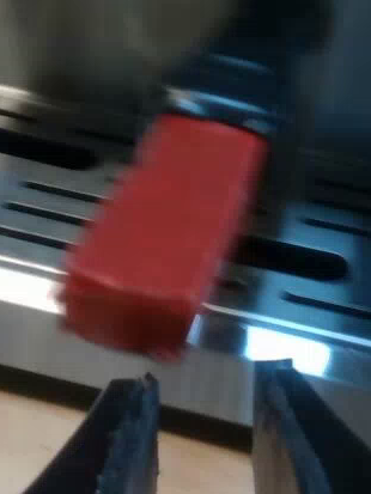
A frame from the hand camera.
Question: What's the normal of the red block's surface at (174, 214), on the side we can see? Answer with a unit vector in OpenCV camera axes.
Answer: x=0.08, y=-0.74, z=-0.66

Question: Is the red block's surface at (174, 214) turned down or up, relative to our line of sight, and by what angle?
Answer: 51° up

